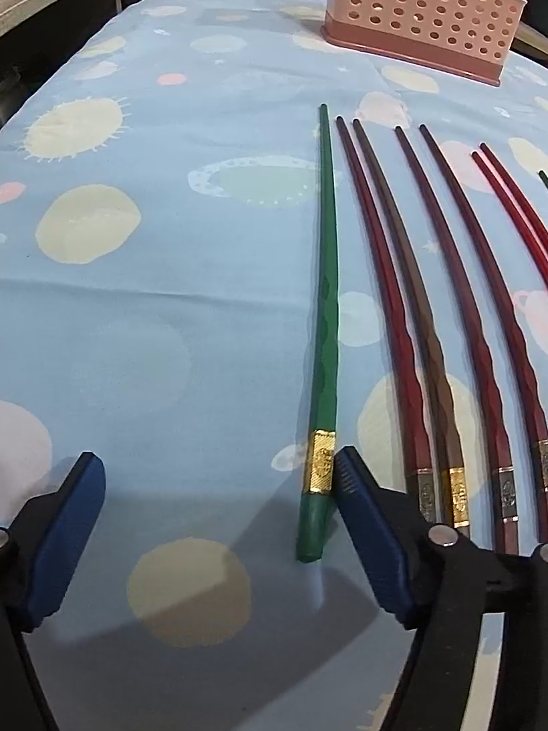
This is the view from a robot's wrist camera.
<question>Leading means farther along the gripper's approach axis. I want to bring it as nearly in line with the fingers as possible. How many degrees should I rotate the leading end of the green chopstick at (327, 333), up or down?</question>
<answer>turn it down by 46 degrees</answer>
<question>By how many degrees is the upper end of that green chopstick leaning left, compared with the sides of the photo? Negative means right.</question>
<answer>-2</answer>
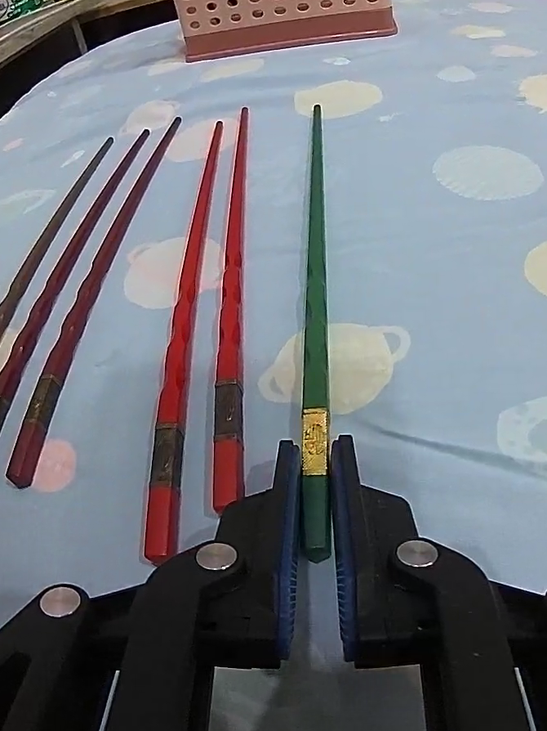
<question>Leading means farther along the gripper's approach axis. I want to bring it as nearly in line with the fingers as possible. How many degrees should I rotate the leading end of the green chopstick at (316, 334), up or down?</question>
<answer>turn it down by 33 degrees</answer>
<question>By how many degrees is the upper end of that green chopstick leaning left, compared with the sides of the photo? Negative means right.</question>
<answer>0</answer>
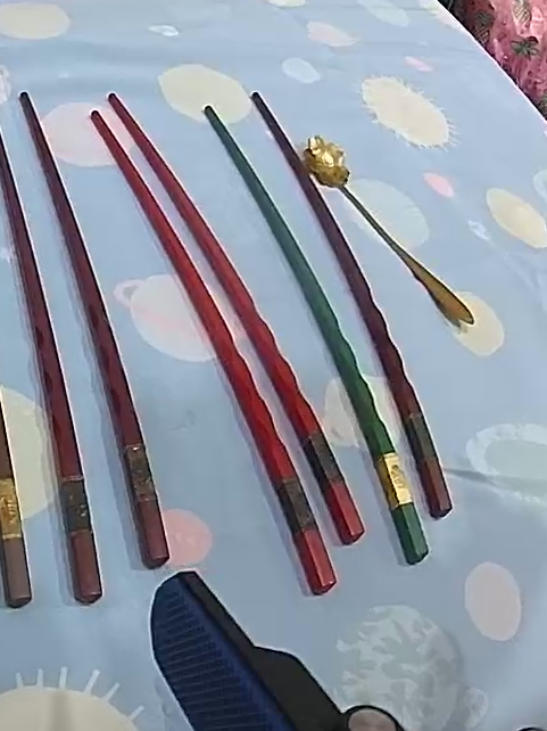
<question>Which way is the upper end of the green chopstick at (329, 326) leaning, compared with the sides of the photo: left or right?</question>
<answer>left</answer>
